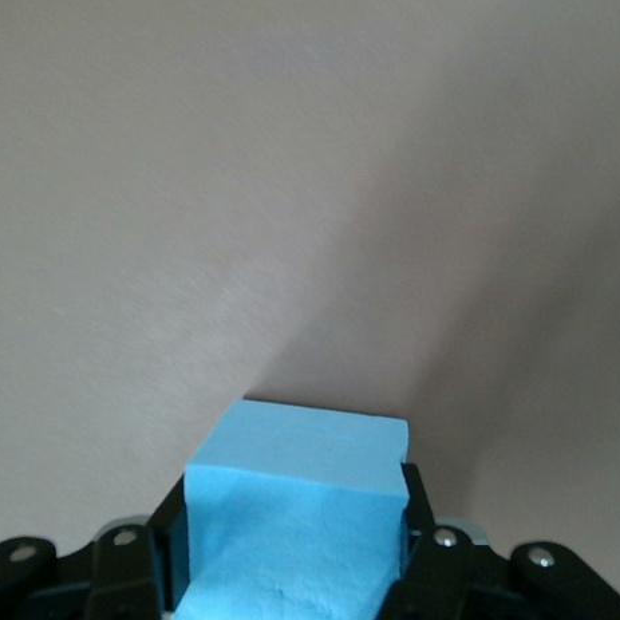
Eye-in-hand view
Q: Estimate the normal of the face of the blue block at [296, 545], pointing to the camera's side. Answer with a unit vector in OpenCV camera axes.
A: x=-0.12, y=0.01, z=-0.99
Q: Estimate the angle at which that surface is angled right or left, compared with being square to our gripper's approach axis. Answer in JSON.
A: {"direction": "left", "degrees": 4}
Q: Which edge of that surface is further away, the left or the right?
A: The left edge
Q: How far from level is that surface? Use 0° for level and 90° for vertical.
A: 3°
